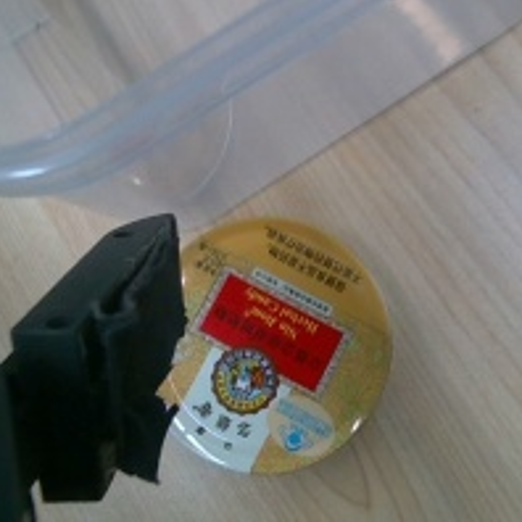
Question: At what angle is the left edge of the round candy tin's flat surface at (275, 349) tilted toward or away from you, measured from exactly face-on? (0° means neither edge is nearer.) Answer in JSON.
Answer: {"direction": "away", "degrees": 6}

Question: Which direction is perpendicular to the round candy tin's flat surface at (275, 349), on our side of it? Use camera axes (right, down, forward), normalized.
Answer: [-0.13, -0.10, -0.99]

